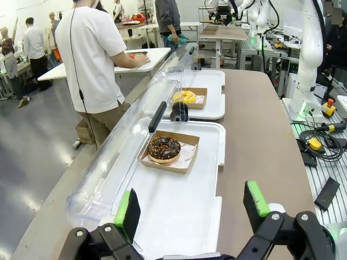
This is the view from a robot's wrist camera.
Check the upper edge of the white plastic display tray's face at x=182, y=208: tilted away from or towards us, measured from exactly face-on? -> Away from us.
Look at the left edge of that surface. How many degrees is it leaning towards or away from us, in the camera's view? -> Away from us by 2 deg.
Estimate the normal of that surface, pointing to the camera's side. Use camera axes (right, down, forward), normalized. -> [-0.07, -0.79, -0.61]
